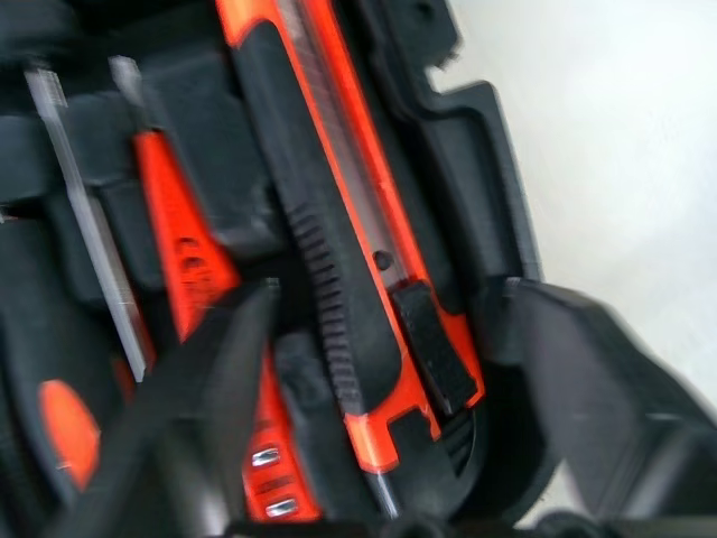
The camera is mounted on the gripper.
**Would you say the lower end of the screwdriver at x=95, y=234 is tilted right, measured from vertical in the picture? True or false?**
true

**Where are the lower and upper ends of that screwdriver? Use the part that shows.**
x=150, y=377 and x=32, y=67

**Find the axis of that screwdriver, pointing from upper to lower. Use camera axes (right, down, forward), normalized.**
[0.31, 0.95, 0.08]

